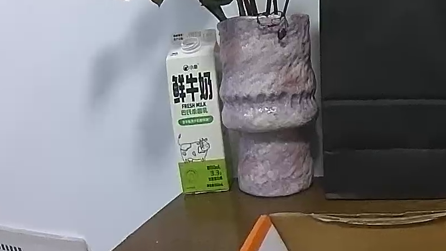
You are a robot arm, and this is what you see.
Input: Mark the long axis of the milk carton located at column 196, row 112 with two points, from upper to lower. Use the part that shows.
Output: column 188, row 31 and column 208, row 192
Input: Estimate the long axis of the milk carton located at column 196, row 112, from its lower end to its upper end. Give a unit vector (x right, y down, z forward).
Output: [-0.13, -0.98, -0.14]
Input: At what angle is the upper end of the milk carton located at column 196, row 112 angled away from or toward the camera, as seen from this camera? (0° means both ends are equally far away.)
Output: 6 degrees toward the camera
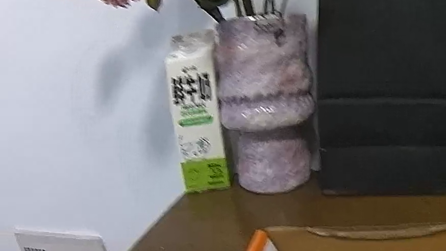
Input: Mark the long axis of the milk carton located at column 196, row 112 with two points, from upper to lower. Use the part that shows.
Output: column 187, row 32 and column 210, row 191
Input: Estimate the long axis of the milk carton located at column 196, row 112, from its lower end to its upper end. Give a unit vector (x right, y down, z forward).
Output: [-0.16, -0.97, -0.18]
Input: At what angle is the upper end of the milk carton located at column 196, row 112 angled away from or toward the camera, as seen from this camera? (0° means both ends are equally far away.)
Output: 8 degrees toward the camera
